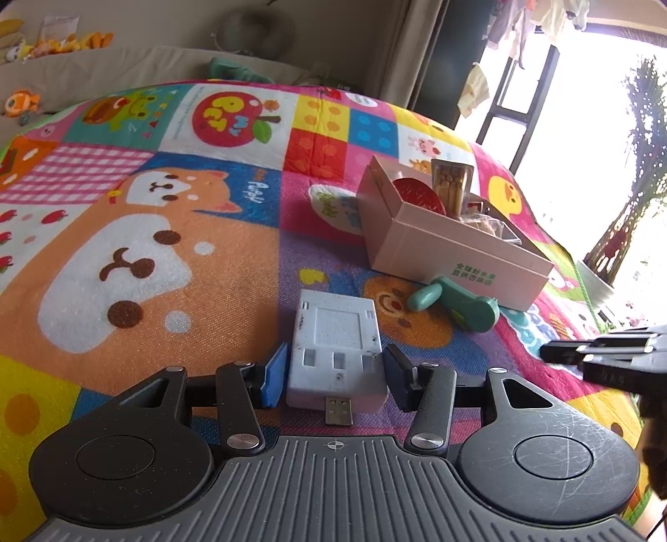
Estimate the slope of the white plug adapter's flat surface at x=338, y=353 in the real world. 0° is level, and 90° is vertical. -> 10 degrees
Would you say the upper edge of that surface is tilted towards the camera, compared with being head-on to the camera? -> No
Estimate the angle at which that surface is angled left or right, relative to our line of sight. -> Right by 11 degrees
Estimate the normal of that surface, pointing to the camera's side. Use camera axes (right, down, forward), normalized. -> (0.13, -0.83, -0.55)
